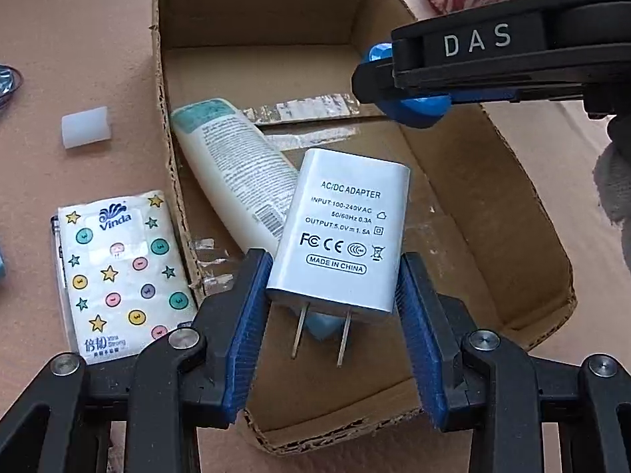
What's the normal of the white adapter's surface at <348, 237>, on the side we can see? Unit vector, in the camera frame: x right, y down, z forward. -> [0.03, -0.41, -0.91]
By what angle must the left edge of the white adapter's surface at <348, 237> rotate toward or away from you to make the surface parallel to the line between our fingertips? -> Turn it 3° away from me
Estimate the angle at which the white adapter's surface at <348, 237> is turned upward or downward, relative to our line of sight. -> 24° up
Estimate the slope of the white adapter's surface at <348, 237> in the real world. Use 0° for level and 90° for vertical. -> 14°
